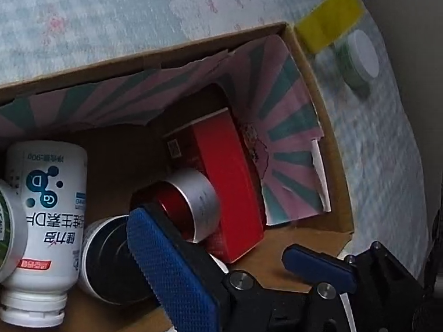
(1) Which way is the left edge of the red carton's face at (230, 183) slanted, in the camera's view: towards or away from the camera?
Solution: Towards the camera
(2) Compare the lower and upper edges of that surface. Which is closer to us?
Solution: The lower edge
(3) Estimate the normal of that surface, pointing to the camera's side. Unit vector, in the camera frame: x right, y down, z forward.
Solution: x=0.64, y=-0.16, z=-0.76
